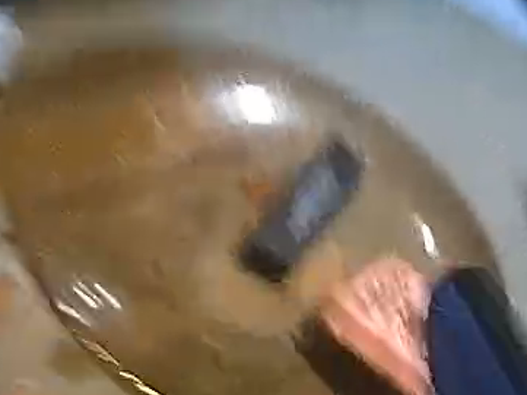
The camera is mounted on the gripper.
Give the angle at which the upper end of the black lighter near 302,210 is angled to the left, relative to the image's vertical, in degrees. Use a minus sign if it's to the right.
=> -37
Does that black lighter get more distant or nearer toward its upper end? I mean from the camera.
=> More distant.
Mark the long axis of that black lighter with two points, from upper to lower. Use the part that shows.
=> 350,145 and 252,275
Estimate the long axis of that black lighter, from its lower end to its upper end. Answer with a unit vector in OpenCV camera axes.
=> [0.50, -0.62, 0.61]
